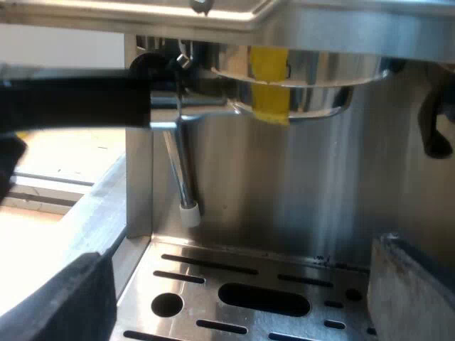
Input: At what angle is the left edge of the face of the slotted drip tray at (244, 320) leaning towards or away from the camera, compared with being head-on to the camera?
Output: 5 degrees towards.
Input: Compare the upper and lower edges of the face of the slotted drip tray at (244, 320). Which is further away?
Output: Upper.
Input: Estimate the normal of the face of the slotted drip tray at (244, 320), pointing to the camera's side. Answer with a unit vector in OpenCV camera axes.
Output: (0.04, -0.87, -0.49)
